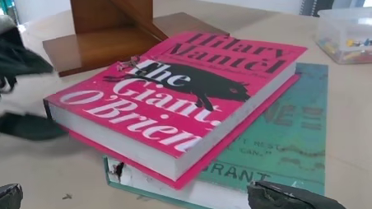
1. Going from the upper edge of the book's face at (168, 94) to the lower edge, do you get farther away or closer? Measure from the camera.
Closer.
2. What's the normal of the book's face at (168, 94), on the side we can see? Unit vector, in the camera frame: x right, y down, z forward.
x=0.01, y=-0.87, z=-0.50
